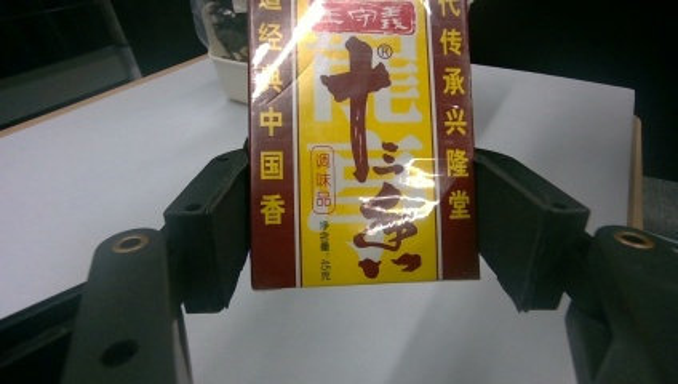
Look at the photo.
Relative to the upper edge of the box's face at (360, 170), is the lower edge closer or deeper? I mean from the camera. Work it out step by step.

Normal (right, down, forward): (0.07, -0.23, -0.97)
Result: Closer.

